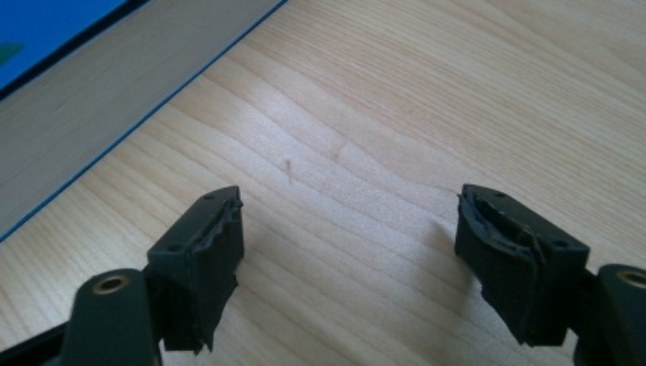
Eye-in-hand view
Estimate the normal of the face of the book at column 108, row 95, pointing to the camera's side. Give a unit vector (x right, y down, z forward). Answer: [0.82, 0.51, -0.27]
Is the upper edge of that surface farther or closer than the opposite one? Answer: Closer
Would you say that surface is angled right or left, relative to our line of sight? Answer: Right
